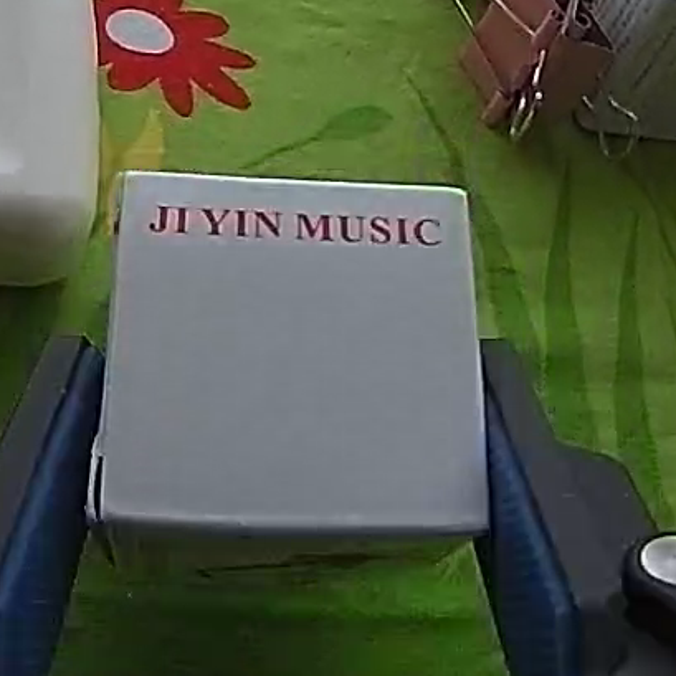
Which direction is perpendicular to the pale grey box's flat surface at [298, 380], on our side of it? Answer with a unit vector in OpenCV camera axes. x=0.18, y=-0.32, z=-0.93
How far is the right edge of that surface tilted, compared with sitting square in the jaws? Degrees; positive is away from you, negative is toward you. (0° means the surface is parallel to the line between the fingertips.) 6
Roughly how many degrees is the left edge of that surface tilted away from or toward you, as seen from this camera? Toward me by 9 degrees.
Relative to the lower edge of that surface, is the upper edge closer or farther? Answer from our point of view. Farther.
